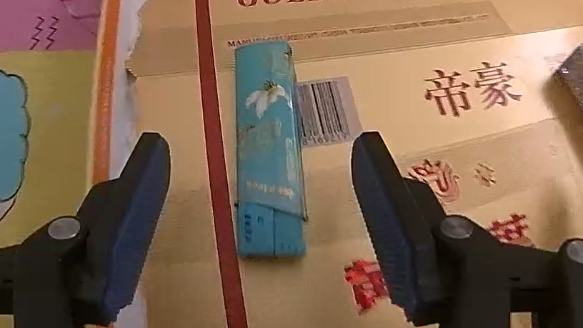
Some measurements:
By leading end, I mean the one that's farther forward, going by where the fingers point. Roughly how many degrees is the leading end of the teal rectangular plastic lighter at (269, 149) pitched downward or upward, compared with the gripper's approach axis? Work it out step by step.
Ends: upper (263, 41); lower (275, 257)
Axis, lower to upper (right, down, forward): (-0.08, -0.94, 0.33)
Fingers: (-0.07, -0.54, 0.84)
Result: Up by 37°
